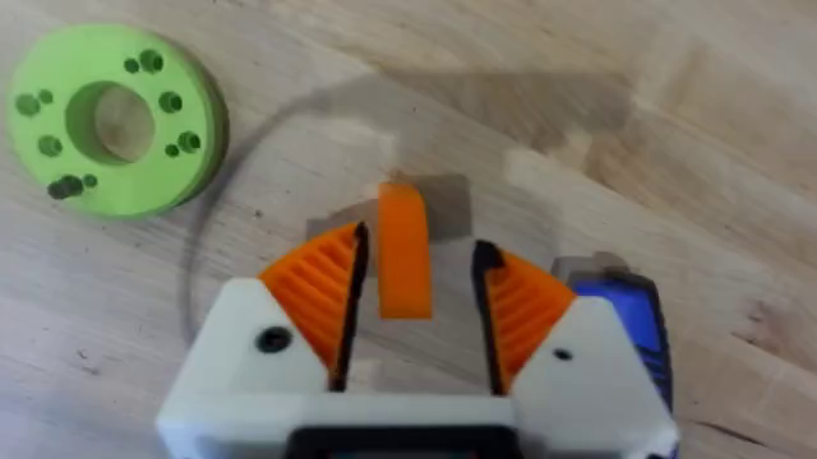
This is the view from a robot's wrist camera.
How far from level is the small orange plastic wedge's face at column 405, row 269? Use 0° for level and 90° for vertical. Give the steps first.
Normal (right, down, forward): x=0.20, y=-0.01, z=-0.98
Up: x=0.09, y=0.21, z=-0.97
Result: 14 deg
